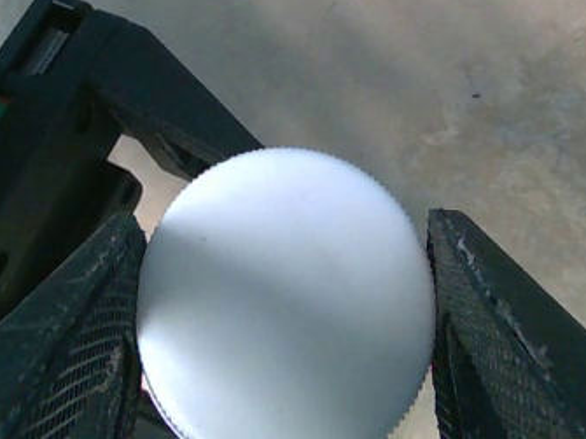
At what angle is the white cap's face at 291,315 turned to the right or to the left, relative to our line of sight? right by 2°
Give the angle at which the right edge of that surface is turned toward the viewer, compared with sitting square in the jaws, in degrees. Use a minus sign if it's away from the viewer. -2
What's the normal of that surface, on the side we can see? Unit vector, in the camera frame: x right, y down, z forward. [0.03, -0.02, -1.00]
